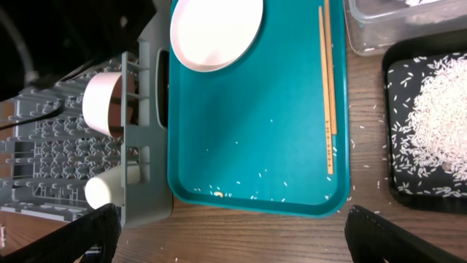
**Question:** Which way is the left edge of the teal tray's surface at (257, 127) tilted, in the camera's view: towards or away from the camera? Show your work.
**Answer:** Normal (right, down, forward): (-0.45, -0.06, -0.89)
Result: away

